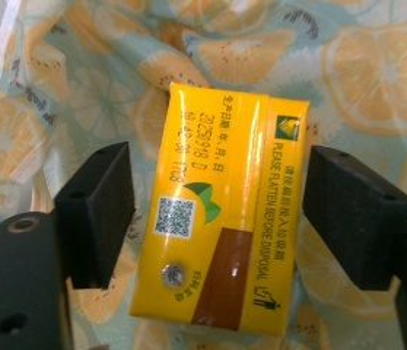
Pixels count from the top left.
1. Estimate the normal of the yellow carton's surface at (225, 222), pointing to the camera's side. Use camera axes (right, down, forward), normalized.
x=0.03, y=-0.17, z=-0.99
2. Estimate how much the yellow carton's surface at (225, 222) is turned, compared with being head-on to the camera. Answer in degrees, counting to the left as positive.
-5
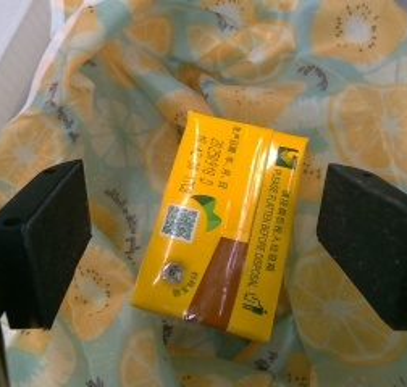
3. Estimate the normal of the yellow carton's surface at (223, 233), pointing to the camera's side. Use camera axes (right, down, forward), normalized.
x=0.05, y=-0.28, z=-0.96
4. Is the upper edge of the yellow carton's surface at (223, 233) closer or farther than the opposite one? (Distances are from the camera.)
Farther.
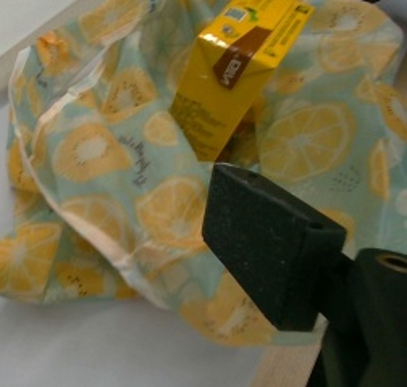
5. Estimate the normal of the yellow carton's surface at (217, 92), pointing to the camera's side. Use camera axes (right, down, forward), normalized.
x=-0.38, y=0.68, z=-0.63
